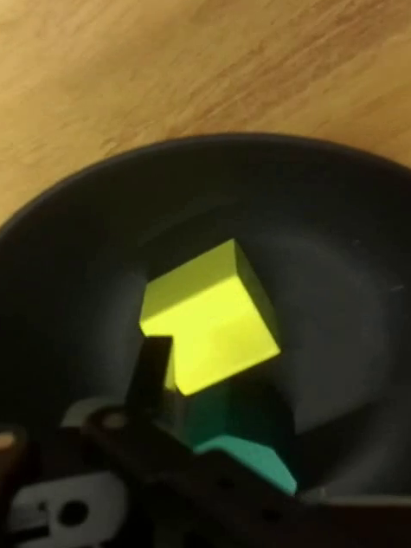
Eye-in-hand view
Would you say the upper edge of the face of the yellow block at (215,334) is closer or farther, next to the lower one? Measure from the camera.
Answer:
Closer.
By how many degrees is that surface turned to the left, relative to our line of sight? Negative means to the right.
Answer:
5
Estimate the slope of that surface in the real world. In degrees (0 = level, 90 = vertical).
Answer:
4°.
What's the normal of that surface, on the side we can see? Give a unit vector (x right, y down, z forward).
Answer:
x=-0.10, y=0.23, z=-0.97
